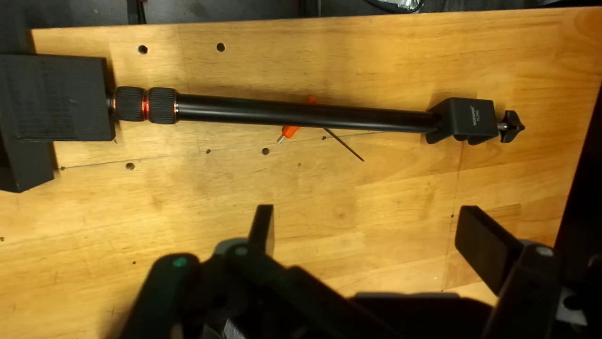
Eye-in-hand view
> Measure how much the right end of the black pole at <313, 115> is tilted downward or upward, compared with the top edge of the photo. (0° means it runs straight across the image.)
3 degrees down
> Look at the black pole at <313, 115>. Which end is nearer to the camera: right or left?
left
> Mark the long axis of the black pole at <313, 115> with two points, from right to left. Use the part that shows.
<523, 128> and <109, 103>
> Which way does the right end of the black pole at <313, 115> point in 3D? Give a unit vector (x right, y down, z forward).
x=0.96, y=0.01, z=0.28
